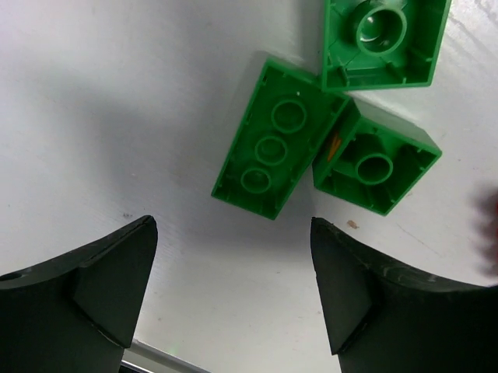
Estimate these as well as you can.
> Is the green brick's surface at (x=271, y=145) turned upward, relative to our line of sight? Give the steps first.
Normal (right, down, forward): (-0.10, 0.60, -0.79)
Result: No.
